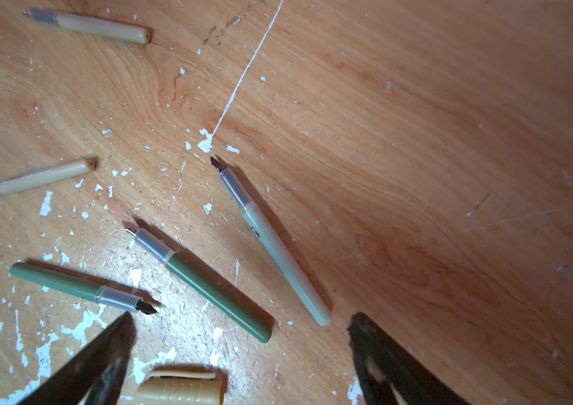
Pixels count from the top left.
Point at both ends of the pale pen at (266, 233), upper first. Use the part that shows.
(212, 156) and (328, 324)
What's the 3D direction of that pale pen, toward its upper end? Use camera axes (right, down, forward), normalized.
(-0.61, -0.80, 0.02)
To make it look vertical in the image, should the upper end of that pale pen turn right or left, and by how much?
turn it right by 35 degrees
